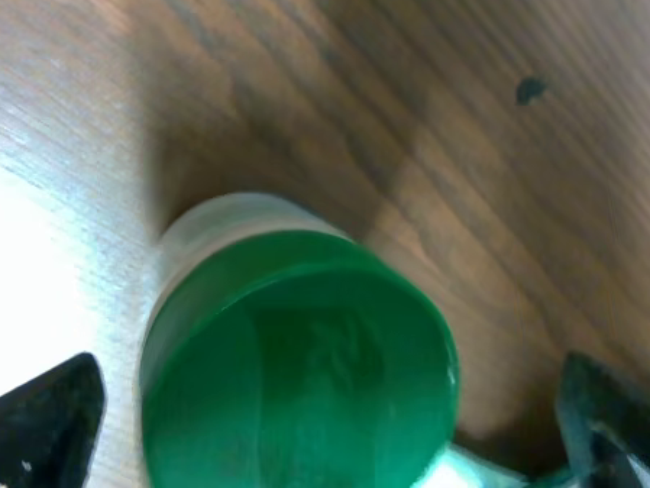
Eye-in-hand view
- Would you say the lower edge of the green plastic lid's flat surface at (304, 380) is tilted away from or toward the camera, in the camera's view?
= away
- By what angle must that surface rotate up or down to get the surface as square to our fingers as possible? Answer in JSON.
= {"turn": "down", "degrees": 14}
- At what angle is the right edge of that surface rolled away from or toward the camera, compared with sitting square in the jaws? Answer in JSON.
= {"direction": "away", "degrees": 20}
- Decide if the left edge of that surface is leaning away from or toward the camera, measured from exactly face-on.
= toward
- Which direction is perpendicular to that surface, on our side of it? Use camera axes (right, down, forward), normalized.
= (0.33, 0.21, -0.92)
